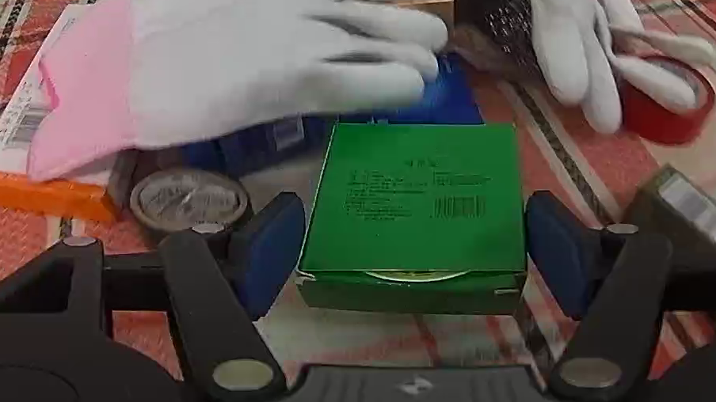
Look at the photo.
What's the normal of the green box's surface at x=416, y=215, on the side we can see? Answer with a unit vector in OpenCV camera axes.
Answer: (-0.10, -0.57, -0.82)
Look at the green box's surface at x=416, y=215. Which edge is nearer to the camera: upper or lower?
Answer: The lower edge.
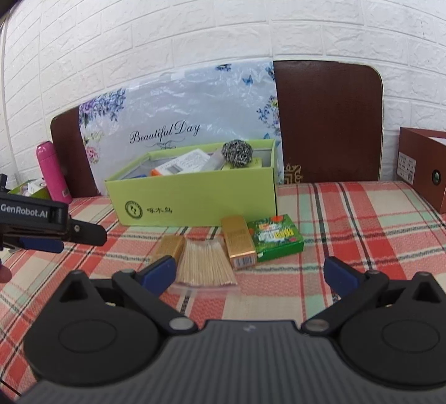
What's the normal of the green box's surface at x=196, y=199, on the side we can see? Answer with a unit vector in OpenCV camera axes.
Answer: (-0.22, 0.49, -0.84)
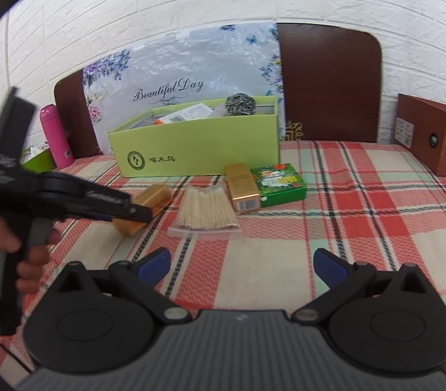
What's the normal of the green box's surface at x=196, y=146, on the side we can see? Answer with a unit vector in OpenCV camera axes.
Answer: (-0.22, 0.58, -0.79)
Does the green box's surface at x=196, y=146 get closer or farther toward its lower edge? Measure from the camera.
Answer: Farther.
